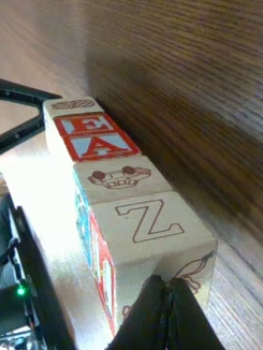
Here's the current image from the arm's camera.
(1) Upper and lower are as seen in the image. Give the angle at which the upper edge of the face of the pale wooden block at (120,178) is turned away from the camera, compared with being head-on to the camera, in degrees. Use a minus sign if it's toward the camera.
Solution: 61
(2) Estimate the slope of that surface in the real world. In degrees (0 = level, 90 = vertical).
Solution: 86 deg.
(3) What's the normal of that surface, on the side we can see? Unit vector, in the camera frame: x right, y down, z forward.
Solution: [-0.04, -0.88, -0.47]
